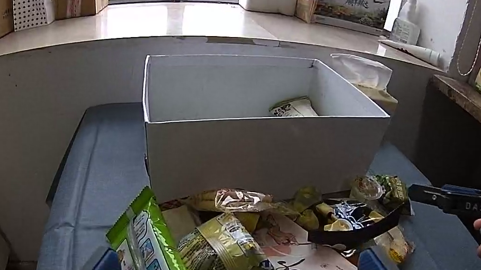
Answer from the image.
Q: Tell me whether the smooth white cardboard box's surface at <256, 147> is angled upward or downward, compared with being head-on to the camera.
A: down
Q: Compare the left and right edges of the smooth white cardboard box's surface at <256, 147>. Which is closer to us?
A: left
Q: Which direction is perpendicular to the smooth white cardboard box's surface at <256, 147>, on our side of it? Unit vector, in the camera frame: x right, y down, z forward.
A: x=0.29, y=0.54, z=-0.79
